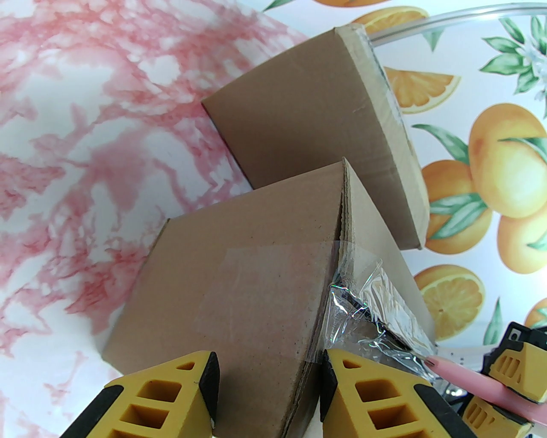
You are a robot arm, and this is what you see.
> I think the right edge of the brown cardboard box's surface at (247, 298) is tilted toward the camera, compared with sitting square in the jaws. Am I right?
Yes
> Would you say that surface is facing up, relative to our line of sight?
Yes
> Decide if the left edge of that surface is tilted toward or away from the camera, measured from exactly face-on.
Away
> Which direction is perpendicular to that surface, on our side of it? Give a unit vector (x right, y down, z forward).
(-0.59, -0.59, -0.54)
